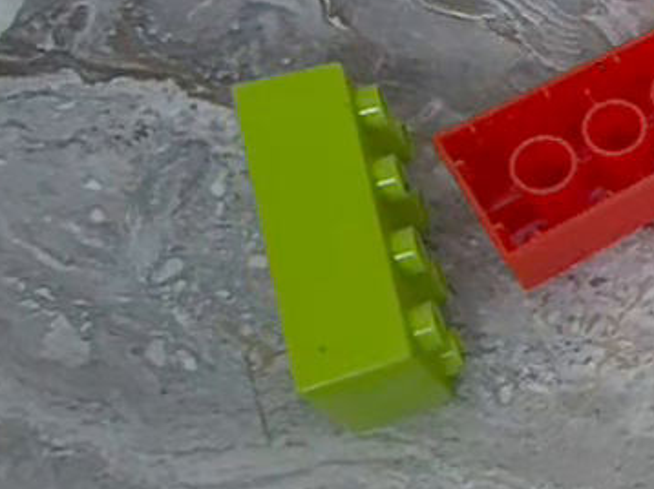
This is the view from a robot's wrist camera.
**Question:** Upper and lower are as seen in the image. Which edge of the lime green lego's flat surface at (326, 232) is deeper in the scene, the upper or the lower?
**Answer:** the upper edge

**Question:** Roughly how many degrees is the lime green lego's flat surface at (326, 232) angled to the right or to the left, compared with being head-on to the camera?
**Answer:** 21 degrees to the left

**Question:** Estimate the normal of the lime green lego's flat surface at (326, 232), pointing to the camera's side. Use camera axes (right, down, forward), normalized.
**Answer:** (-0.33, -0.35, -0.88)

